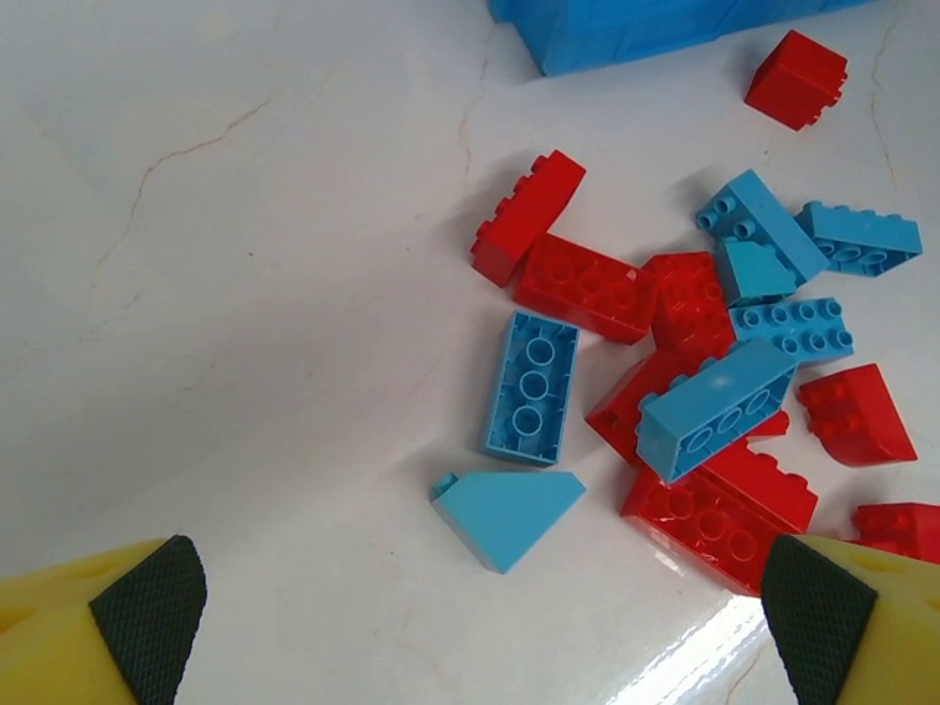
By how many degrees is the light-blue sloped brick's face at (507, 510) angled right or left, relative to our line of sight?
12 deg right
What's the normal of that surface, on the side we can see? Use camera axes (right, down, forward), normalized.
x=0.15, y=-0.28, z=-0.95
